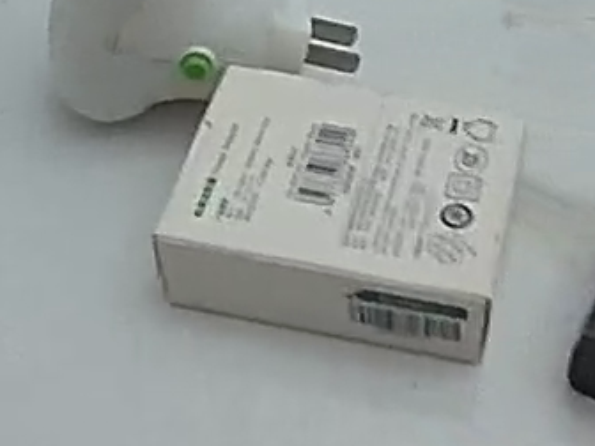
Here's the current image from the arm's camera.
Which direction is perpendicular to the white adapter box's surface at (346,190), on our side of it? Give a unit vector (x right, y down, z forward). [-0.05, -0.64, -0.77]
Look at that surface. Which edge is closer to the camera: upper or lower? lower
